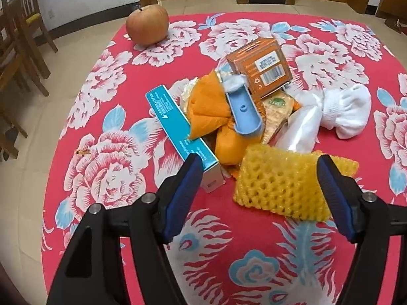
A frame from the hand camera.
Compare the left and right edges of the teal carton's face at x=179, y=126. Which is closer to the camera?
The right edge
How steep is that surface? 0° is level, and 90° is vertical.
2°
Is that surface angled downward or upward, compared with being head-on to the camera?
Upward
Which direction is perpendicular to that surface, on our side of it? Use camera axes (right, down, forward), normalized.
(-0.11, -0.42, -0.90)
